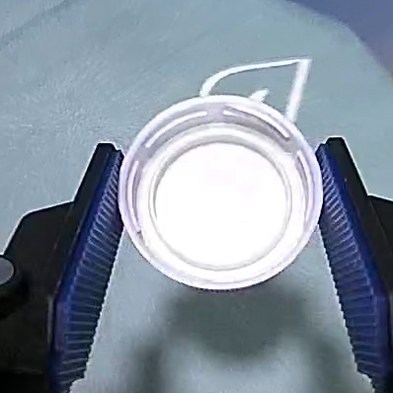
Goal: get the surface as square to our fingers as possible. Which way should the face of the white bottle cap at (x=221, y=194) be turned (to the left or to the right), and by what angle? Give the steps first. Normal (right, down, forward): (-0.06, -0.06, -1.00)
Fingers: (0.03, -0.54, 0.84)
Result: turn it 2 degrees right
